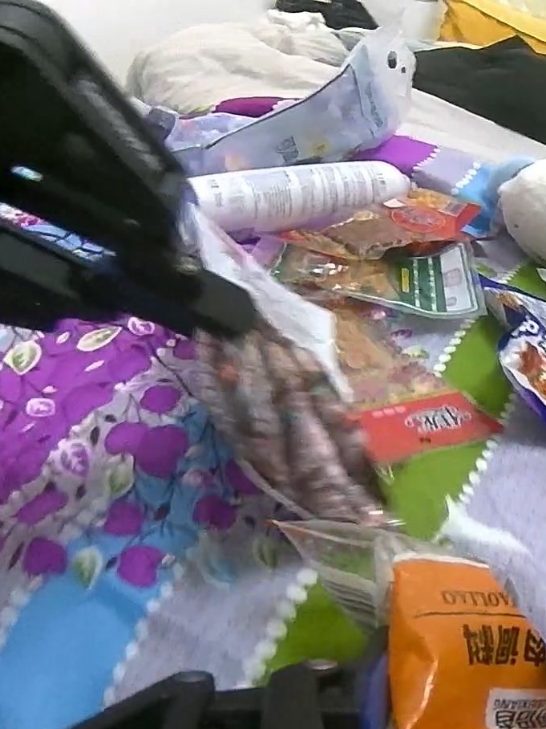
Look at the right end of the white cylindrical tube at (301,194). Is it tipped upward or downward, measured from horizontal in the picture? Up.
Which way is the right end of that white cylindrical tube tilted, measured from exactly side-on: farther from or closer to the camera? Farther.
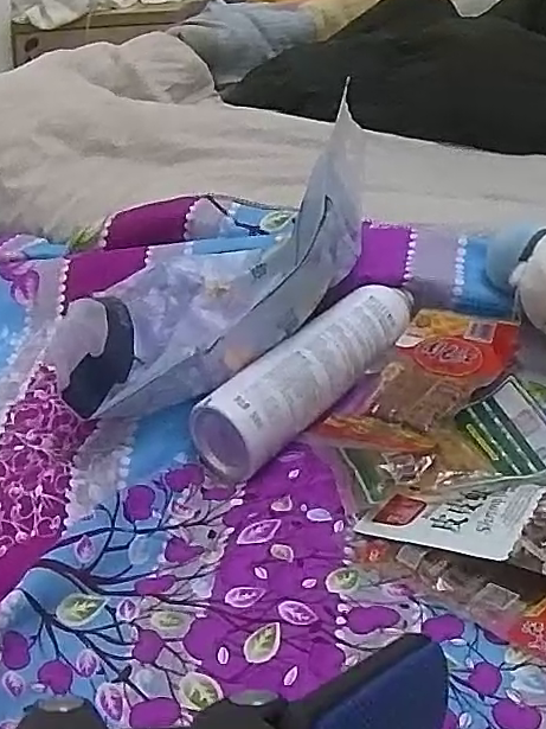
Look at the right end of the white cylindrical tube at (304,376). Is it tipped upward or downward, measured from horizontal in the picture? Up.
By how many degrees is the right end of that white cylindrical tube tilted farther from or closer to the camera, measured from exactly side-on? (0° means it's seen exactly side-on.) 40° farther.
